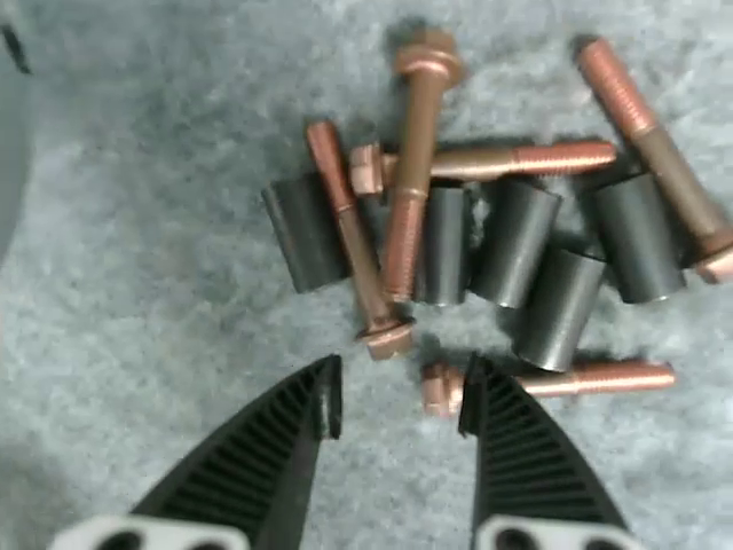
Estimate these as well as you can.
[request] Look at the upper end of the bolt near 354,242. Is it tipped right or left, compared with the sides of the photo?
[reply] Left
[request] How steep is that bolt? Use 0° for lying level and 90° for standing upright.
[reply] 4°
